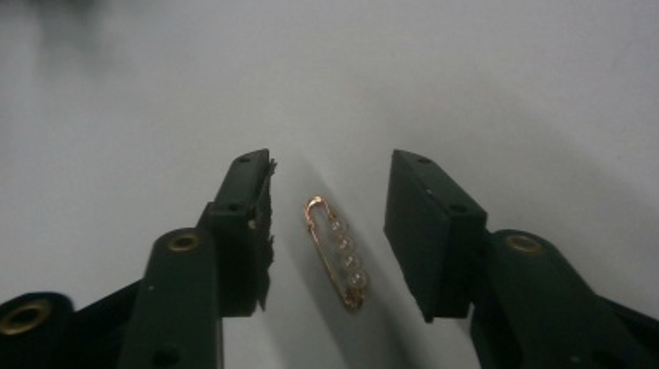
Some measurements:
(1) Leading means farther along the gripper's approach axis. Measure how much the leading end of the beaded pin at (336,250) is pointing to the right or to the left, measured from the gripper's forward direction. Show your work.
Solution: Ends: upper (313,197); lower (362,308)
Axis, lower to upper (right, down, forward): x=-0.37, y=-0.79, z=0.49
Fingers: x=-0.10, y=-0.36, z=0.93
Result: to the left by 22°
